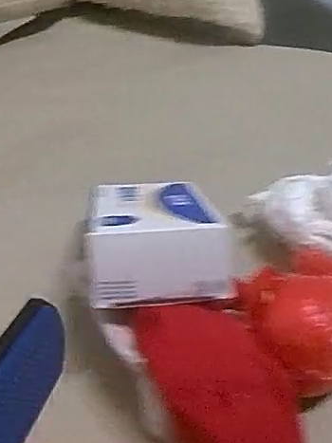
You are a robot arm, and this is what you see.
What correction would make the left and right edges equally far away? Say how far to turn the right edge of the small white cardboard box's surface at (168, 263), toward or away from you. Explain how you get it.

Normal (right, down, forward): [0.09, 0.19, -0.98]
Result: turn it toward me by 6°

